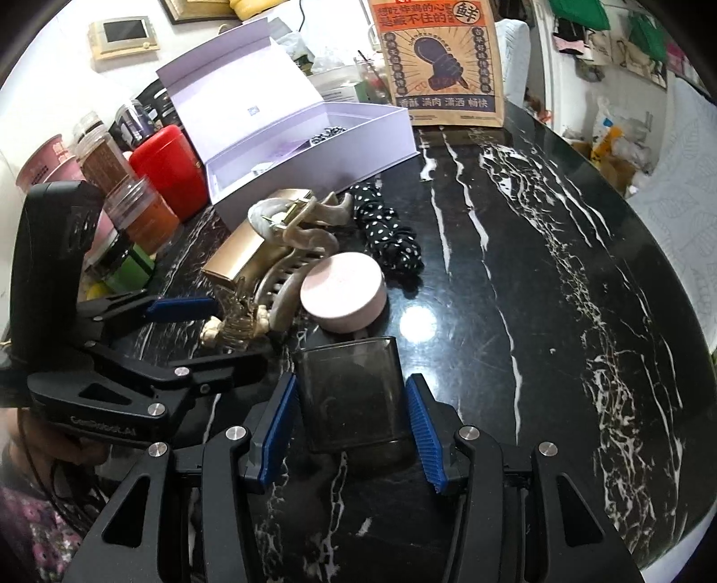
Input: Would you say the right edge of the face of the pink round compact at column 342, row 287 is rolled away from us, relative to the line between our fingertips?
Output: no
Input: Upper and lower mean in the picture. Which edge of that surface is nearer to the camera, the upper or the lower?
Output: lower
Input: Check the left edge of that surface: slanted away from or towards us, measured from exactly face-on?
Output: away
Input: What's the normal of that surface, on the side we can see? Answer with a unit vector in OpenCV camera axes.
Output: x=-0.27, y=-0.60, z=-0.75
